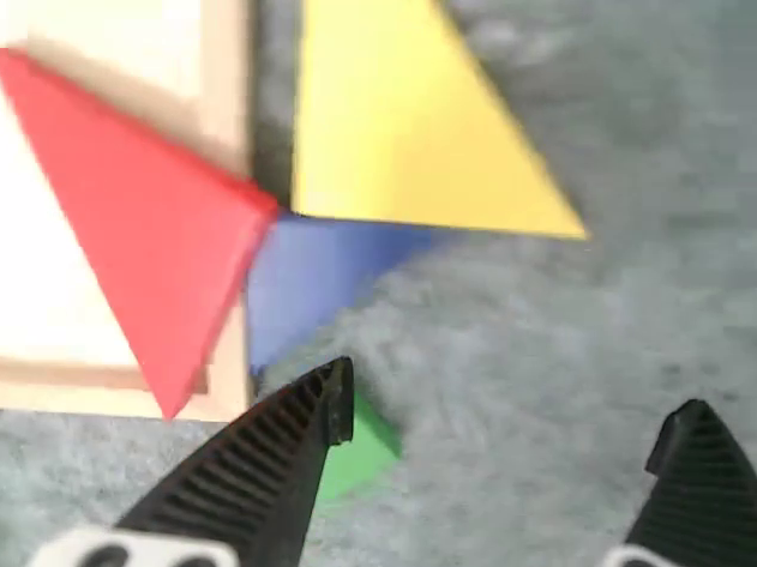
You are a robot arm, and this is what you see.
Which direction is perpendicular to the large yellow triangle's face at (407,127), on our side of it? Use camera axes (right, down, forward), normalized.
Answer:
(-0.03, 0.40, -0.92)
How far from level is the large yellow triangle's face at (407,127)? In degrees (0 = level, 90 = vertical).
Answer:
2 degrees
